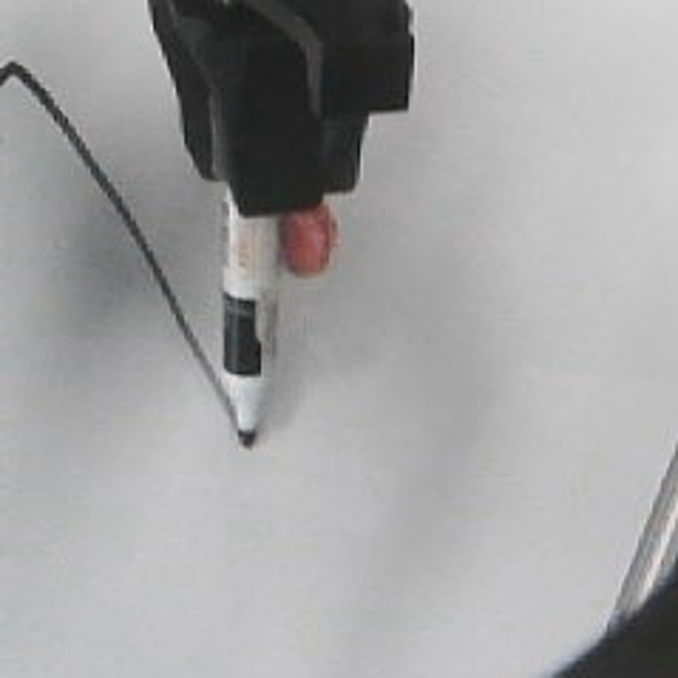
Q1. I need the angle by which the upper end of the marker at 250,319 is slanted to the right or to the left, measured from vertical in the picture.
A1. 3 degrees to the right

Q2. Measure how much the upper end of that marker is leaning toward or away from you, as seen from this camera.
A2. 41 degrees toward me

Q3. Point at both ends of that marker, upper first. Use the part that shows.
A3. 256,194 and 243,447

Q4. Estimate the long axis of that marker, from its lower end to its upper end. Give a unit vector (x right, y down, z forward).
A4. [0.04, -0.75, -0.66]

